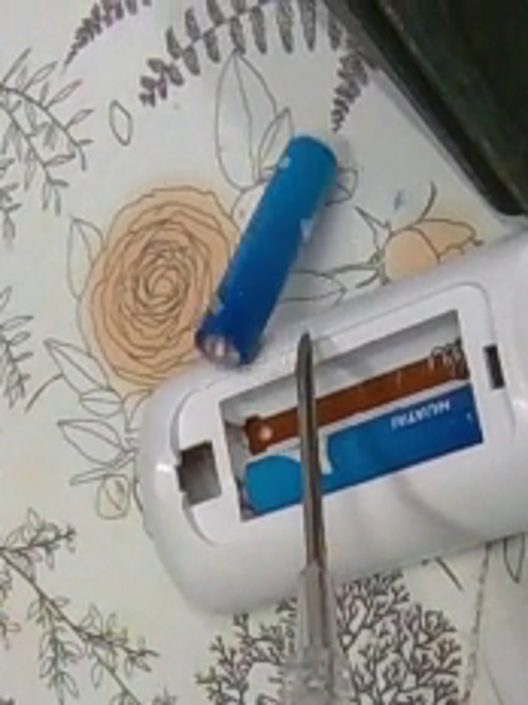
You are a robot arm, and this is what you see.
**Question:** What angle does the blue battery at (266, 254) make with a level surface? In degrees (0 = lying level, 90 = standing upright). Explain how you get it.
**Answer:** Ends: upper (320, 142); lower (214, 360)
Axis, lower to upper (right, down, forward): x=0.40, y=-0.80, z=0.45
Up: x=-0.53, y=-0.20, z=-0.82
Result: 25°.

